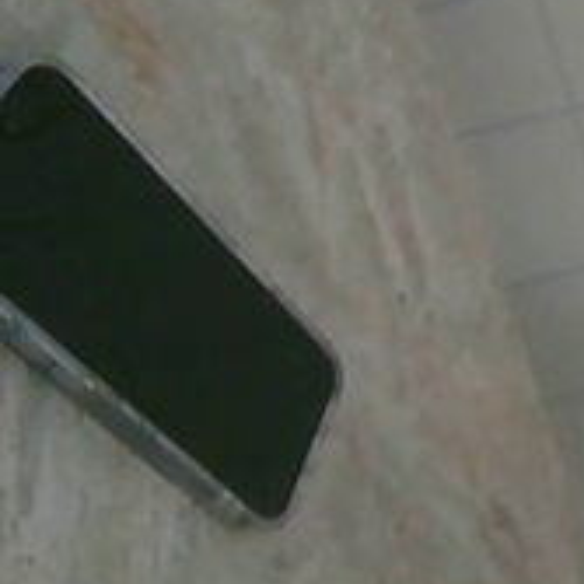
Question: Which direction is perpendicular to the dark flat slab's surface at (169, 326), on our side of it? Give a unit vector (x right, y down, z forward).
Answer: (0.79, -0.21, -0.58)

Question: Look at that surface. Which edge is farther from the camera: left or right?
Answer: right

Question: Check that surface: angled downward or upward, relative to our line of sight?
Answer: up

